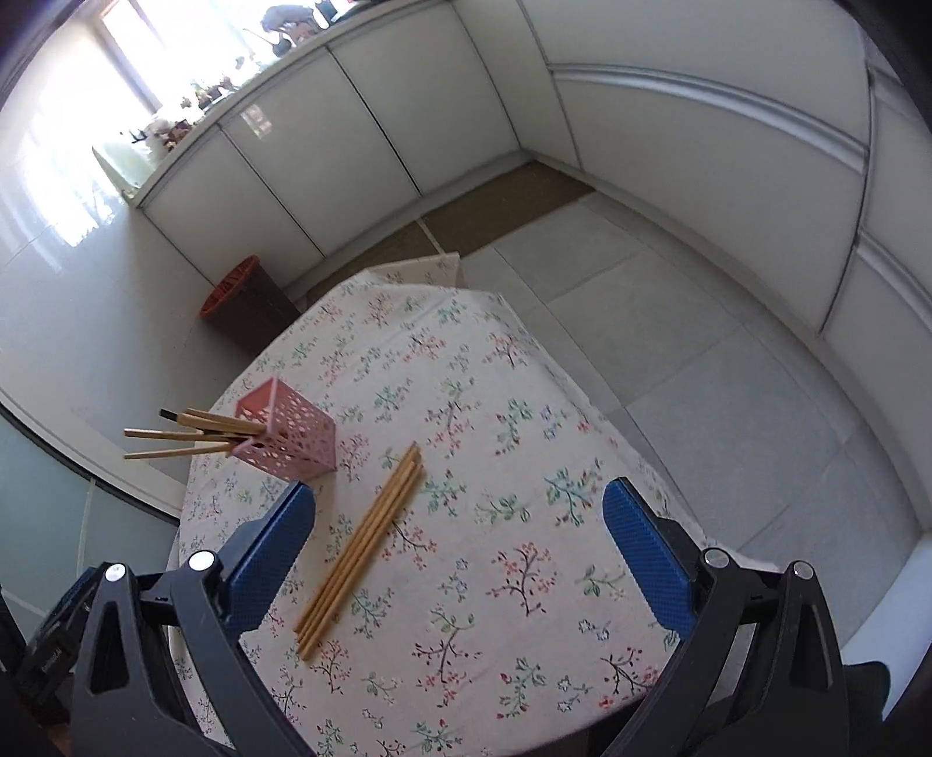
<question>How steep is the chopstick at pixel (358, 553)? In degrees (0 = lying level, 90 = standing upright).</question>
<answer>0 deg</answer>
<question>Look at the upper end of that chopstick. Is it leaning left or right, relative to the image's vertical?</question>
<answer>right</answer>
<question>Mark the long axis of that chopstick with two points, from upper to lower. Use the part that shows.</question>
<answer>(422, 450) and (295, 654)</answer>
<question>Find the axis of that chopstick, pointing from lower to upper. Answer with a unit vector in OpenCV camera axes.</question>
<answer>[0.50, -0.81, 0.32]</answer>
